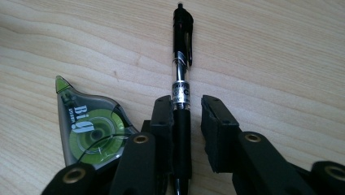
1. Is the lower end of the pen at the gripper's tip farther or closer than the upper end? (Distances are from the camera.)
Closer.
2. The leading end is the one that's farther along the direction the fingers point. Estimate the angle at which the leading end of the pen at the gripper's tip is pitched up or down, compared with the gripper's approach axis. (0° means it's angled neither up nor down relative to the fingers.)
Up by 50 deg.
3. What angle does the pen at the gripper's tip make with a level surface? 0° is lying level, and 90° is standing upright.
0 deg.
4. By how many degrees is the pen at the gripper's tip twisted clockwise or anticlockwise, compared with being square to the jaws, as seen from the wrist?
Clockwise by 1 deg.
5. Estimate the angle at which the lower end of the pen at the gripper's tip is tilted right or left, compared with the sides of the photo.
0 deg.
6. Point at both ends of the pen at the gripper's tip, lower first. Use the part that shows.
(182, 194) and (181, 3)
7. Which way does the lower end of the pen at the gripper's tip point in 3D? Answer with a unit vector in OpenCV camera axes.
x=-0.01, y=0.92, z=-0.38
